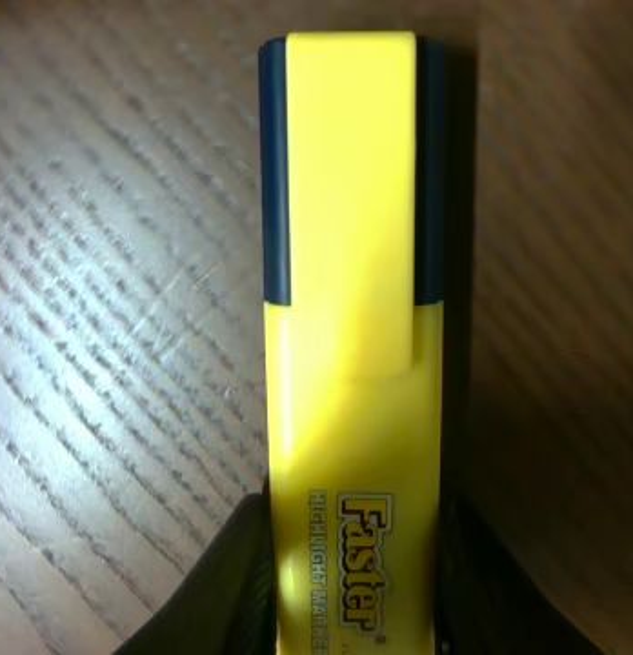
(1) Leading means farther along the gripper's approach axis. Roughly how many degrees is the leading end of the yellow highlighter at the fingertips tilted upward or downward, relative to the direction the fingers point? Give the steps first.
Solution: Ends: upper x=342, y=32; lower x=358, y=654
Axis, lower to upper (right, down, forward): (-0.03, -0.99, -0.15)
Fingers: (0.06, -0.42, 0.91)
Result: Up by 74°.
